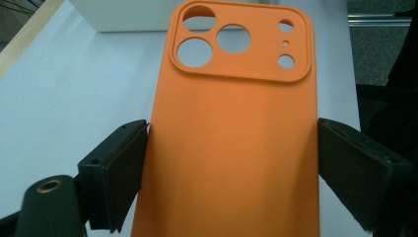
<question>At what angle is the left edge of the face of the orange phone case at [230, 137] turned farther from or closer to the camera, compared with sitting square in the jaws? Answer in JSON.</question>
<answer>{"direction": "farther", "degrees": 1}</answer>
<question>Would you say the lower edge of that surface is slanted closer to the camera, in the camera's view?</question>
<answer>Yes</answer>
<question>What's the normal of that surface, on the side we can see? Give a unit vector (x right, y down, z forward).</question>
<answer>[-0.01, -0.27, -0.96]</answer>
